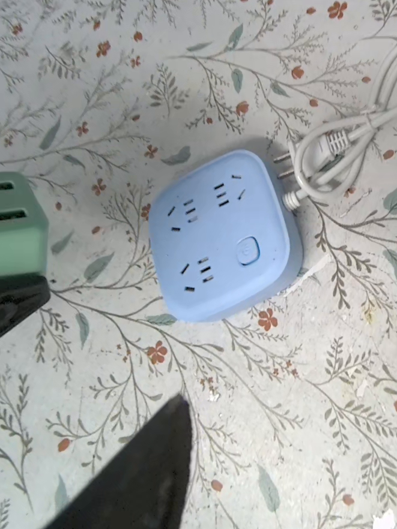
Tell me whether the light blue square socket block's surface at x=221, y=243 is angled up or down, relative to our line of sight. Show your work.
Normal (right, down, forward): [-0.54, -0.14, -0.83]
Result: up
